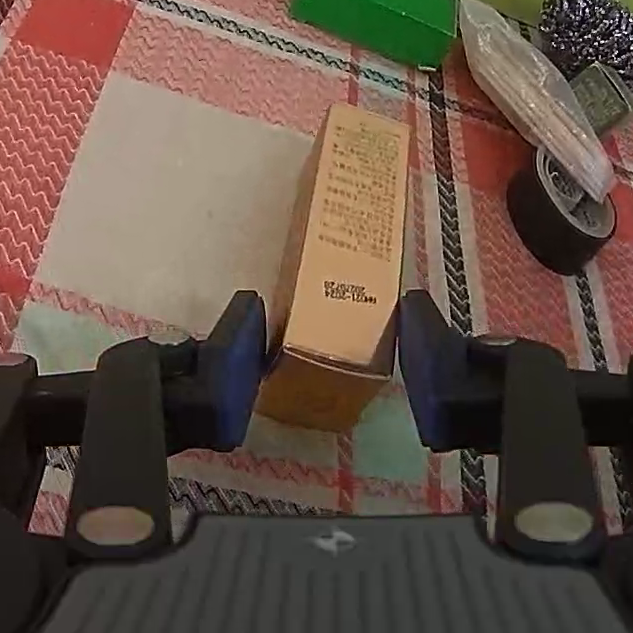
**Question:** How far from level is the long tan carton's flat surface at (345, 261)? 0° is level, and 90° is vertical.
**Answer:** 8°

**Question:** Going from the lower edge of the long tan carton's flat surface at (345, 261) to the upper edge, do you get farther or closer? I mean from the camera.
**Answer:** farther

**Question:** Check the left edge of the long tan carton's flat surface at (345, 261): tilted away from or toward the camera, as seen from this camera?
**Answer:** toward

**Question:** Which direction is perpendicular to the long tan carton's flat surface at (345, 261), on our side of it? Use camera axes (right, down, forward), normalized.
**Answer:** [0.24, -0.46, -0.86]

